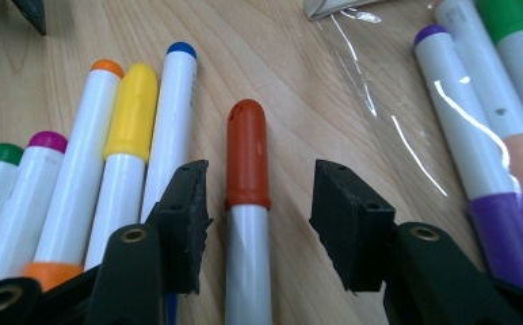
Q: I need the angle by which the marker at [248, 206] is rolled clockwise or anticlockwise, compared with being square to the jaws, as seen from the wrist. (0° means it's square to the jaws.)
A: 0°.
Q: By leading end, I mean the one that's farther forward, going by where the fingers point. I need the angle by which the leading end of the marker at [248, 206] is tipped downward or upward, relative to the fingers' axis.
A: 48° up.
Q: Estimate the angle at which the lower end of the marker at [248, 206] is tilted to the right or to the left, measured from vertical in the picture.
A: 1° right.
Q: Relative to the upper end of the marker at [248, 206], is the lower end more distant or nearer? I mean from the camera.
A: Nearer.
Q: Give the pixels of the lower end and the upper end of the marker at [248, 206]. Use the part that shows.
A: [250, 324] and [246, 99]
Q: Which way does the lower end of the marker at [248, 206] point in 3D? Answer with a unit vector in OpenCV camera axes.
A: (0.03, 0.91, -0.41)
